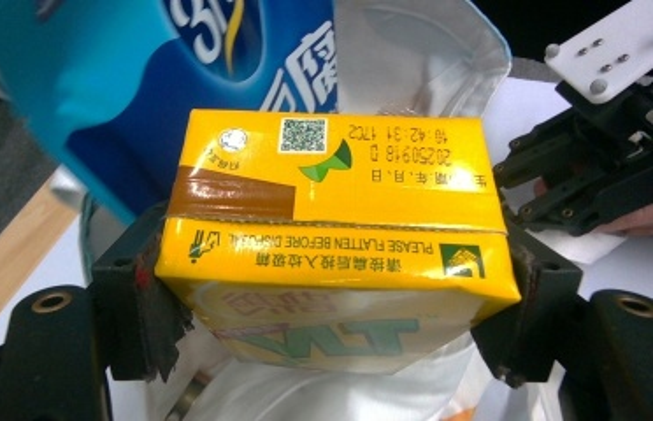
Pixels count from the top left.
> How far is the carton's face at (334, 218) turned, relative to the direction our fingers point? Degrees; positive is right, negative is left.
-4
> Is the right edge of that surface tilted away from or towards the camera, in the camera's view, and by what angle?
Away by 5°.
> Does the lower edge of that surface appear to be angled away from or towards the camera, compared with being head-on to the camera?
Towards.
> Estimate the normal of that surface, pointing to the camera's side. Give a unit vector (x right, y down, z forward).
x=0.06, y=-0.43, z=-0.90
